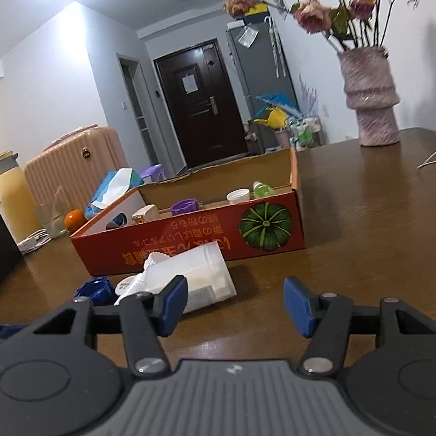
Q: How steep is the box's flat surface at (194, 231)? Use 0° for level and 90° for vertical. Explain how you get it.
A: Normal (right, down, forward): [-0.22, 0.46, -0.86]
Up: [-0.29, -0.89, -0.36]
Result: 88°.
